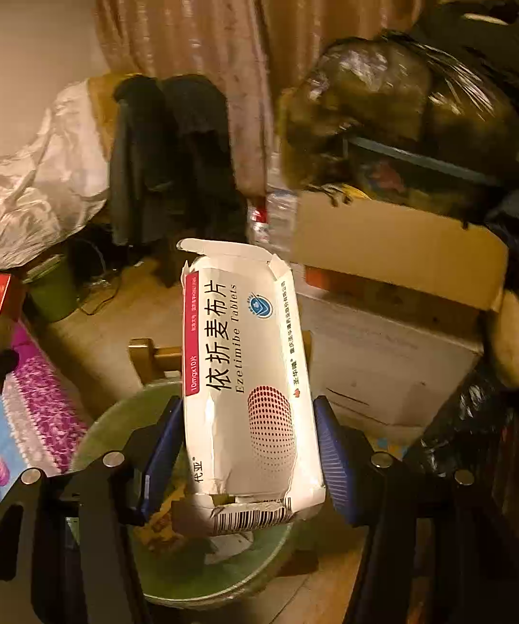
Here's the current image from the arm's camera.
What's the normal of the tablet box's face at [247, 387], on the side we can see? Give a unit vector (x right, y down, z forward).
(0.46, -0.50, -0.73)
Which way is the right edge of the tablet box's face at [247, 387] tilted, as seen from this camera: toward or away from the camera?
away from the camera
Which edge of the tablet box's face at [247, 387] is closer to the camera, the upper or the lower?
the lower edge
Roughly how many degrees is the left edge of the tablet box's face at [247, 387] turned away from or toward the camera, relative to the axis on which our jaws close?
toward the camera by 26 deg
